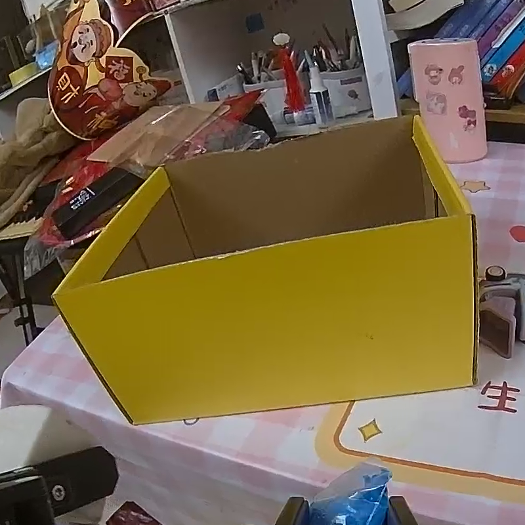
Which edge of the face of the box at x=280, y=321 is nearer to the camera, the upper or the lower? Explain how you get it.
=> Normal (right, down, forward): (-0.13, 0.52, -0.85)
Result: The upper edge.
